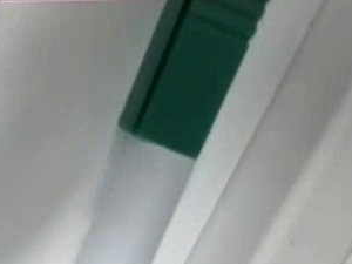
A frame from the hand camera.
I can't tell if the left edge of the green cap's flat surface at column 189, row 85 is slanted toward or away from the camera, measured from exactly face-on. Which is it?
Toward.

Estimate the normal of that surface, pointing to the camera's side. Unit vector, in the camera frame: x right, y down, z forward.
x=0.28, y=0.16, z=-0.95

